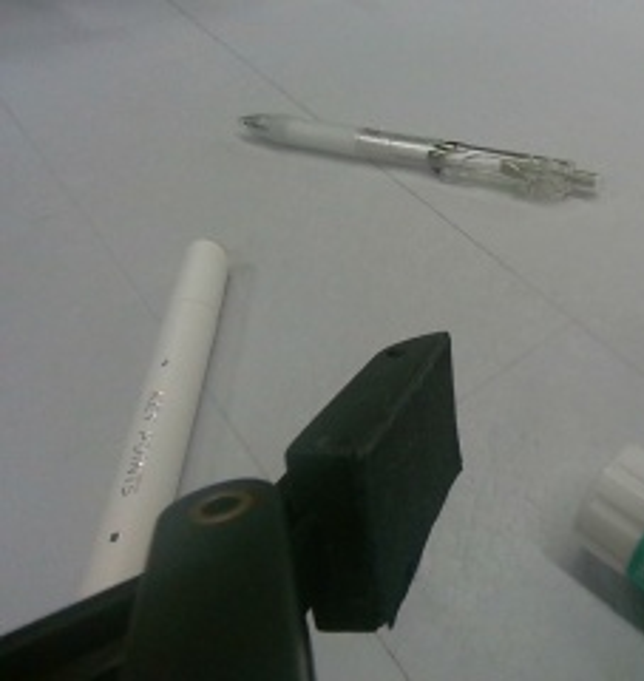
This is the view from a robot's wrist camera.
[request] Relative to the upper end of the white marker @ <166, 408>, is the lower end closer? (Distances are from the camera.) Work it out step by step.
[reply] Ends: lower <112, 594>; upper <214, 243>
Axis, upper to lower (right, down, forward): x=-0.07, y=0.75, z=-0.66
Result: Yes.
